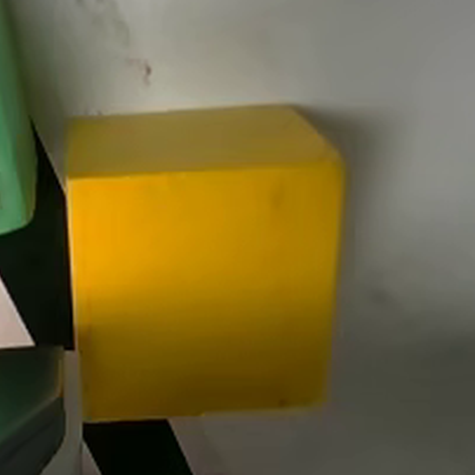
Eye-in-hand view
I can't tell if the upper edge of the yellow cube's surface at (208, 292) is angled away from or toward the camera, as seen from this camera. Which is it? toward the camera
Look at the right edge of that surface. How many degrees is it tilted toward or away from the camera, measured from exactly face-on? 9 deg away from the camera
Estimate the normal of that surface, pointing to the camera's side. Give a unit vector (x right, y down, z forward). x=0.18, y=0.31, z=-0.93
